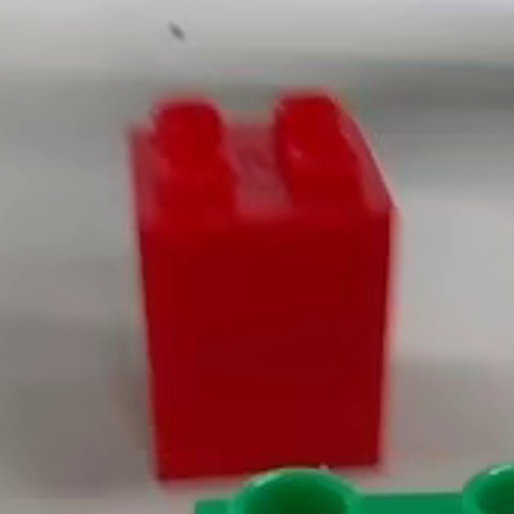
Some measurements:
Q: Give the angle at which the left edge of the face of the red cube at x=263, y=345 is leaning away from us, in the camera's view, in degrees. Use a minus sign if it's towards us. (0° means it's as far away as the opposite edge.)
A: -4
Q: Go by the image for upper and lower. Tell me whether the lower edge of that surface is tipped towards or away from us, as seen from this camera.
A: away
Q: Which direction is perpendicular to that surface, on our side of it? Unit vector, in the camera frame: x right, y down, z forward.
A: x=0.07, y=0.33, z=-0.94
